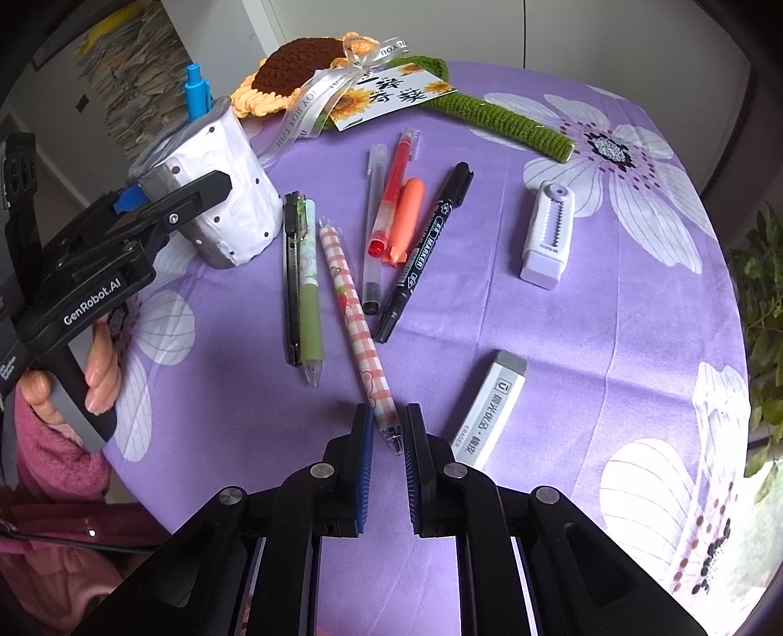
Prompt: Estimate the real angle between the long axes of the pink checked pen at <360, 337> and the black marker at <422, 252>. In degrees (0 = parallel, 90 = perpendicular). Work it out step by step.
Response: Ends: lower <399, 454>; upper <324, 219>
Axis, upper to lower (right, down, forward): (0.32, 0.84, -0.44)
Other ends: upper <467, 163>; lower <377, 342>
Other axis, lower to upper: (0.42, -0.85, 0.33)
Result: 44°

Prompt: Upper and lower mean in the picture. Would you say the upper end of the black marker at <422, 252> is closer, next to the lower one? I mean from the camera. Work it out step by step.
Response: Ends: upper <467, 163>; lower <377, 342>
Axis, lower to upper (right, down, forward): (0.42, -0.85, 0.33)
Result: no

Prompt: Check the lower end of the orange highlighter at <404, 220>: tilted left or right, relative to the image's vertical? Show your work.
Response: Ends: lower <393, 264>; upper <415, 177>
Result: left

